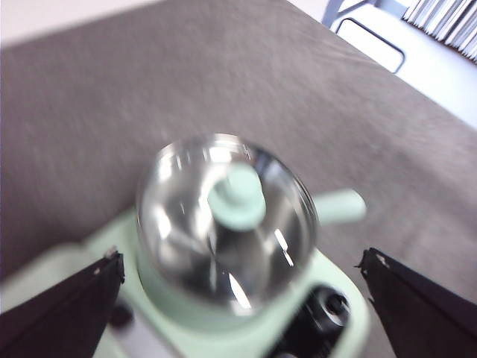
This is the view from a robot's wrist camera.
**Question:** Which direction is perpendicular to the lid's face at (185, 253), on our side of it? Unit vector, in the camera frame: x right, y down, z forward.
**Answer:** [0.27, -0.51, -0.81]

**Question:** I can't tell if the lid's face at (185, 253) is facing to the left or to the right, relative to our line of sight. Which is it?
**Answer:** To the right.

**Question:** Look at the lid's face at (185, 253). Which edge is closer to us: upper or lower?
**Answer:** The lower edge.

